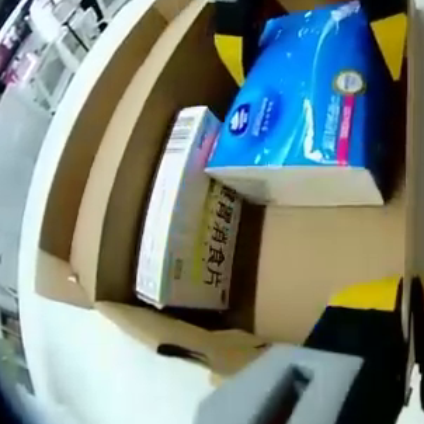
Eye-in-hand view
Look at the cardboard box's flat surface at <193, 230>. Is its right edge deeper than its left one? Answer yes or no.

yes

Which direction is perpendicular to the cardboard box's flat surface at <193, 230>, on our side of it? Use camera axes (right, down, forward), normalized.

[0.75, 0.07, -0.66]

